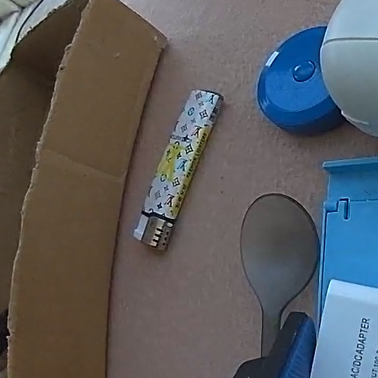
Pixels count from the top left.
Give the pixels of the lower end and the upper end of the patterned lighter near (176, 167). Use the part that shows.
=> (148, 245) and (210, 90)
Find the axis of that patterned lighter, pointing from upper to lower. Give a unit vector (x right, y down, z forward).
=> x=-0.37, y=0.93, z=-0.01
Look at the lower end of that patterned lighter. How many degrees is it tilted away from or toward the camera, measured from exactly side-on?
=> toward by 3 degrees
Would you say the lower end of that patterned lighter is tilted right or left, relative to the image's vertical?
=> left
